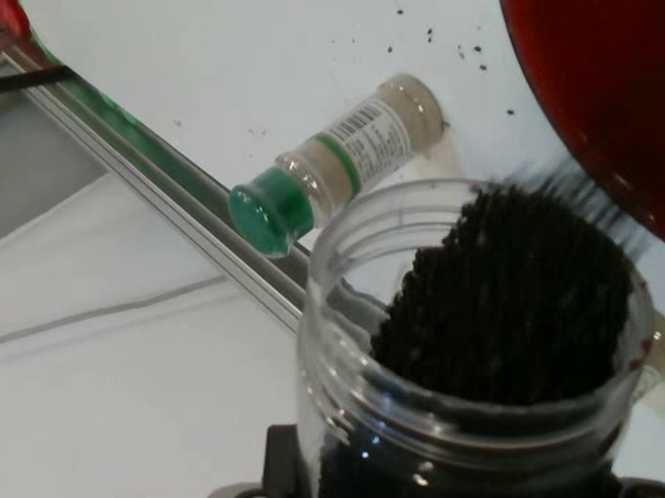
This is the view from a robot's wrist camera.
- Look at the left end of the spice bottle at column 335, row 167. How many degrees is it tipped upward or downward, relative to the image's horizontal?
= down by 36°
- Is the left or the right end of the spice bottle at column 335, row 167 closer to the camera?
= left
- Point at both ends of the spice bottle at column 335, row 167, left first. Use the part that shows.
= column 242, row 235 and column 433, row 96
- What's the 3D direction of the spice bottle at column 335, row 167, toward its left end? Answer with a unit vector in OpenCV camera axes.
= [-0.71, 0.55, -0.44]
